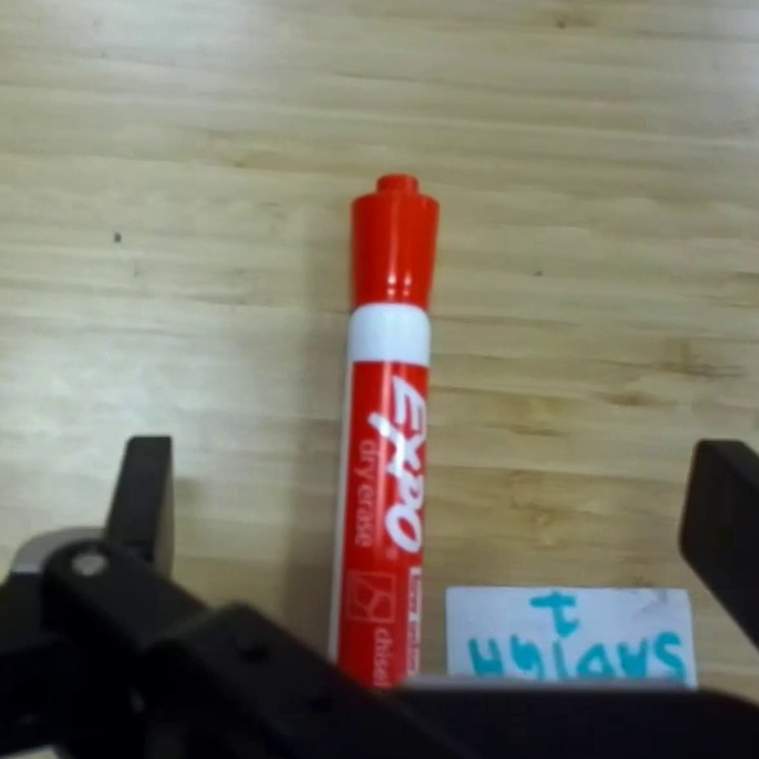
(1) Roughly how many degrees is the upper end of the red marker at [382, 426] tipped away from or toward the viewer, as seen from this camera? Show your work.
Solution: Ends: upper [391, 174]; lower [373, 687]
Axis, lower to upper (right, down, forward): [0.04, -0.98, 0.17]
Result: 8° away
